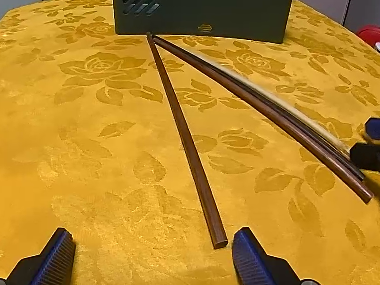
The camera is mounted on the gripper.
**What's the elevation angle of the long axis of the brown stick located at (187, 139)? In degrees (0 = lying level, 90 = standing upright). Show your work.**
Ends: upper (147, 33); lower (221, 247)
Axis, lower to upper (right, down, forward): [-0.24, -0.68, 0.69]
Up: [0.09, -0.72, -0.69]
Result: 0°

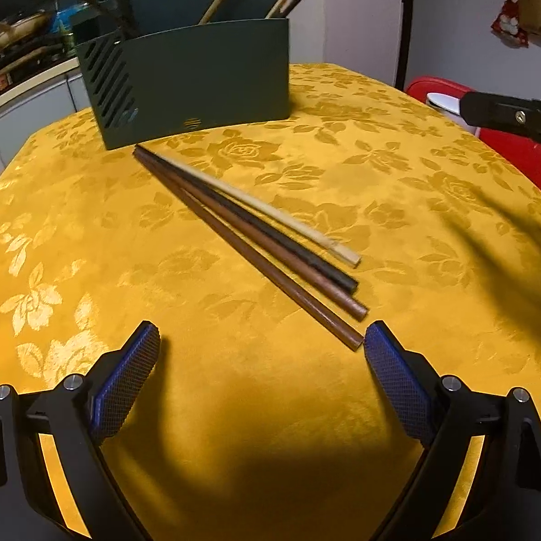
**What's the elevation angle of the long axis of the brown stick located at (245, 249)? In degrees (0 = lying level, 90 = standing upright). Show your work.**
Ends: left (132, 151); right (359, 346)
Axis, right to left (right, down, forward): [-0.68, -0.58, 0.46]
Up: [-0.02, -0.61, -0.79]
Result: 0°

